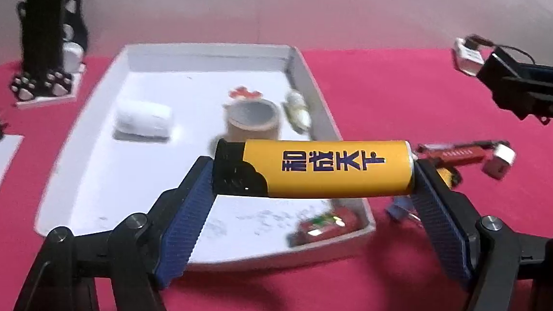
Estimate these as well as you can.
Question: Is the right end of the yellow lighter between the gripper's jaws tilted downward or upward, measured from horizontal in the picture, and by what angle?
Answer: 0°

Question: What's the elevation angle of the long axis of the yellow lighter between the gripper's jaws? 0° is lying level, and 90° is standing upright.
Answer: 7°

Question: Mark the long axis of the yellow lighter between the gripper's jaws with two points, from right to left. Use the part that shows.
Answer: (413, 166) and (213, 167)

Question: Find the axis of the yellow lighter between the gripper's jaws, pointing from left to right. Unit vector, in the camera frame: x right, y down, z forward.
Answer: [1.00, 0.01, -0.10]

